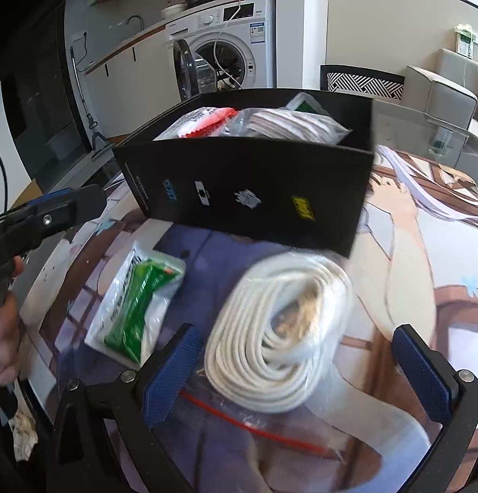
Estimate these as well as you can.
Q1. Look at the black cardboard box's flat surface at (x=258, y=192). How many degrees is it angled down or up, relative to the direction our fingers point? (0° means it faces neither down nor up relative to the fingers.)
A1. 39 deg down

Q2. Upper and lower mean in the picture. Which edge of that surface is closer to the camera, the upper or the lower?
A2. upper

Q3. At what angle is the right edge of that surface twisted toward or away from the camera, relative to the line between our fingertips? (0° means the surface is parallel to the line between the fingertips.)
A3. 15 deg toward

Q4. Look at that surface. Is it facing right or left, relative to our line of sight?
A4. left

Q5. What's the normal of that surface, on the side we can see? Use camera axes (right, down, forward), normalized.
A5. [-0.40, 0.74, -0.54]

